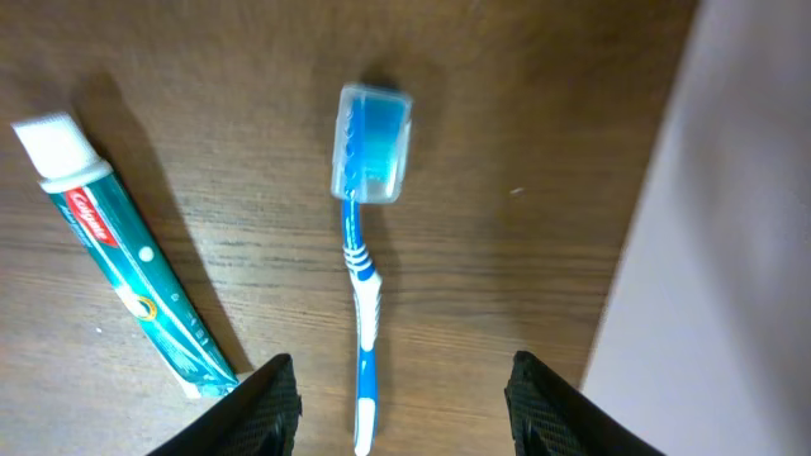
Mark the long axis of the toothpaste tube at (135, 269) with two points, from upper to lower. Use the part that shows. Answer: (34, 118) and (220, 398)
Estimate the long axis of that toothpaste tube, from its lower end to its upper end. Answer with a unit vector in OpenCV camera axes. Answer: (-0.17, -0.83, -0.53)
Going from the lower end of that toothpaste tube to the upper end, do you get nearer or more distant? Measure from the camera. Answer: Nearer.
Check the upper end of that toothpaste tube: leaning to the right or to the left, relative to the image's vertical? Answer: Left.
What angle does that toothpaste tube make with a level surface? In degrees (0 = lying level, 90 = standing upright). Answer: 6 degrees.
